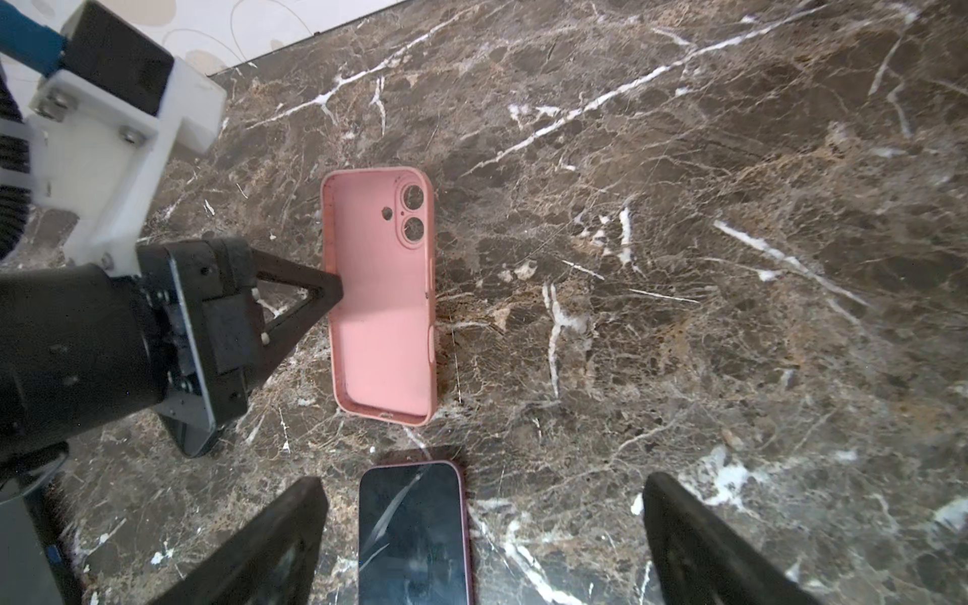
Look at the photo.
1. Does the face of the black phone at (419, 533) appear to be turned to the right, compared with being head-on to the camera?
No.
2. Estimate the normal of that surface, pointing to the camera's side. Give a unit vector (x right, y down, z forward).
(-0.27, -0.26, -0.93)
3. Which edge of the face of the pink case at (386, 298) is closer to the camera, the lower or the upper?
Upper.
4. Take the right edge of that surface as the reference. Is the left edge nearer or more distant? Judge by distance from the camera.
More distant.
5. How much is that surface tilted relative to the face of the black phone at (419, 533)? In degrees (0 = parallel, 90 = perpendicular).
23 degrees.
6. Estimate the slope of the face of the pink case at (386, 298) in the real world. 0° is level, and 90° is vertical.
25 degrees.
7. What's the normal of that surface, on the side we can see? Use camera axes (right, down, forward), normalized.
(-0.28, 0.14, -0.95)
